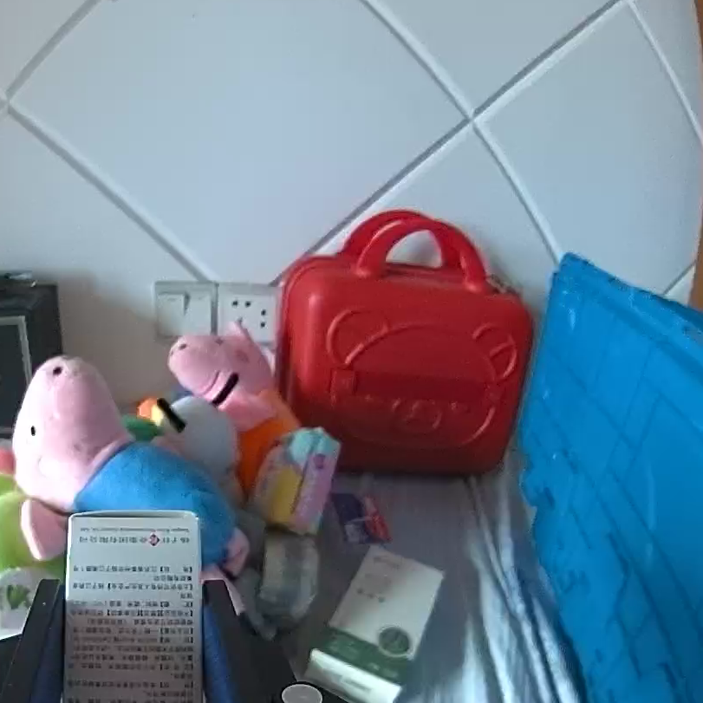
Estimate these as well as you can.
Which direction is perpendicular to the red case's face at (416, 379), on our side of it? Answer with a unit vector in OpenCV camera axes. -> (0.20, 0.32, -0.92)
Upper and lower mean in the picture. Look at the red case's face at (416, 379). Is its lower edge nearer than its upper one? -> no
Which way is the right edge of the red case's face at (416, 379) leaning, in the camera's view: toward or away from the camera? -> away
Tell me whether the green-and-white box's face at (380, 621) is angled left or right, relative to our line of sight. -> right
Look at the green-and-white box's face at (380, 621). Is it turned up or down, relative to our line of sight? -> up
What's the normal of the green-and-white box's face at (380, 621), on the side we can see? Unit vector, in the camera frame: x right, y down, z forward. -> (0.14, -0.93, -0.34)
